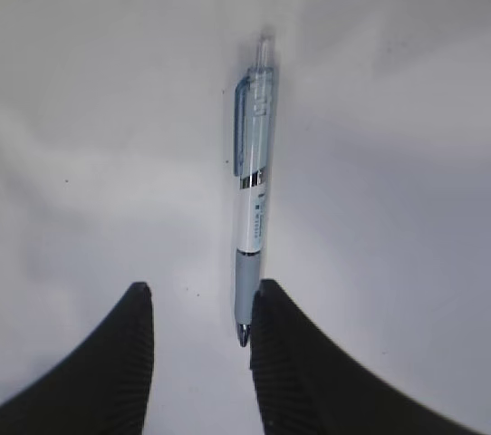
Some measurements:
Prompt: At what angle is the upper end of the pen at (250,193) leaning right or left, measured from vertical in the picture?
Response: Right by 2°

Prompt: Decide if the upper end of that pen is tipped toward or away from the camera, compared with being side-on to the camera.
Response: Toward the camera

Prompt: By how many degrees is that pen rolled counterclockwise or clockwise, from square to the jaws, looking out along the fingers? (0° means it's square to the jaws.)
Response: 0°

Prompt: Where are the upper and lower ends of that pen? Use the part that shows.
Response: (256,37) and (244,346)

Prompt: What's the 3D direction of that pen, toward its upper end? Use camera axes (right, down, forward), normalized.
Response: x=0.03, y=-0.93, z=-0.37

